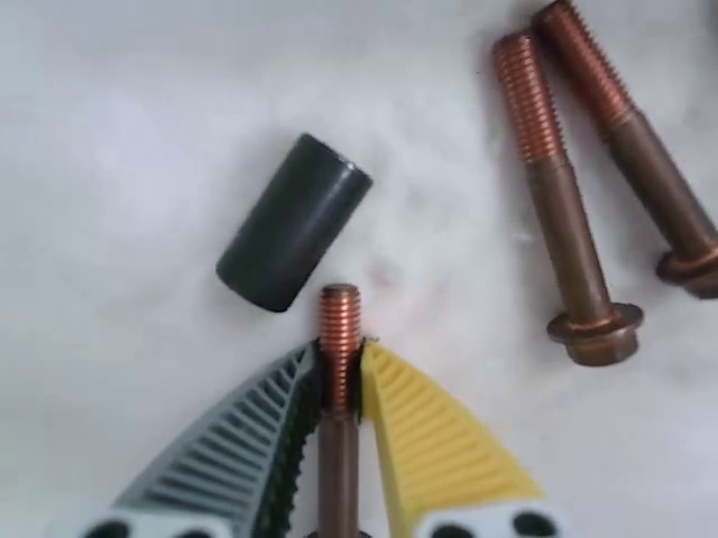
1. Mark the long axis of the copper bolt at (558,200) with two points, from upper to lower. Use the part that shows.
(509,35) and (606,364)
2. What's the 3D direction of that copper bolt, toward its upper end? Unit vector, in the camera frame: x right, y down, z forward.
[-0.34, -0.93, -0.15]
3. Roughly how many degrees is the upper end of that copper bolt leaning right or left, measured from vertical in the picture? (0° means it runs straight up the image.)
16 degrees left
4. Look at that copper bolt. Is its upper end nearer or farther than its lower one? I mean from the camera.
nearer
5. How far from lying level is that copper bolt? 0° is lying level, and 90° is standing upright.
3 degrees
